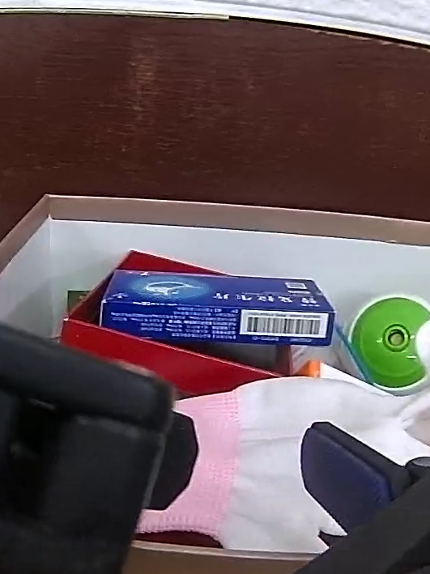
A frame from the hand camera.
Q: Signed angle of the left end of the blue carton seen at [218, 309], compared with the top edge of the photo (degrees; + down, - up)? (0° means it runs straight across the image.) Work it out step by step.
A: Ends: left [100, 302]; right [335, 314]
Result: -3
